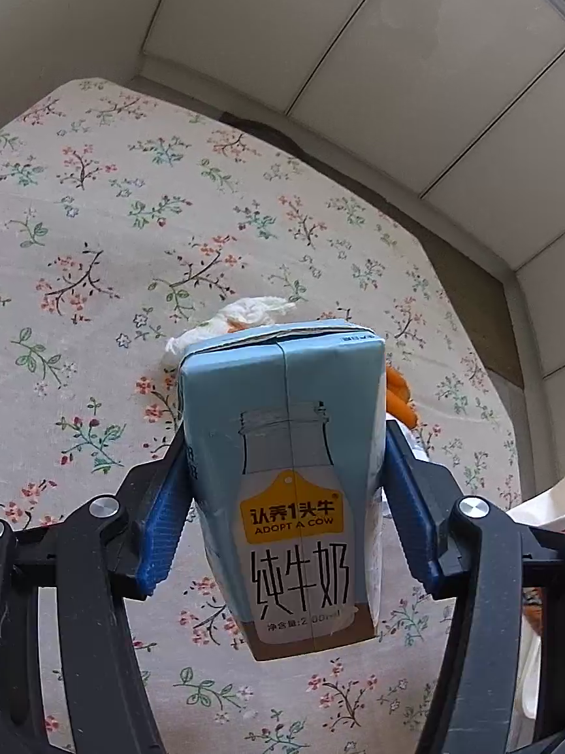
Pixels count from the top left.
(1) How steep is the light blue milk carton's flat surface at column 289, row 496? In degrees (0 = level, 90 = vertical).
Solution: 45 deg
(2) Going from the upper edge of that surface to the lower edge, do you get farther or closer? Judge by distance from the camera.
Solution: farther
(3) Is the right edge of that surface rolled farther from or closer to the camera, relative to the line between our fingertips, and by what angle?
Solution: farther by 7 deg
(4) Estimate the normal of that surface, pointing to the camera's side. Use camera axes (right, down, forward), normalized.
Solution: x=0.11, y=0.29, z=-0.95
